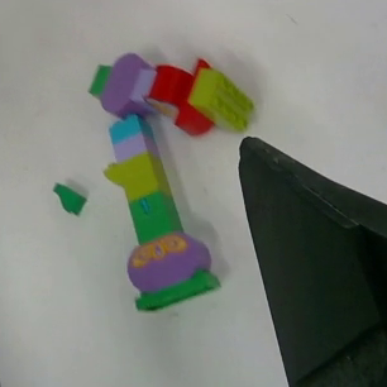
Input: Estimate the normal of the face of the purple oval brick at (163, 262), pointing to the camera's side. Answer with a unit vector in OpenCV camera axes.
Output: (-0.31, -0.20, -0.93)
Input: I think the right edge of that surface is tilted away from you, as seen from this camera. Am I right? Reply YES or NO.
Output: NO
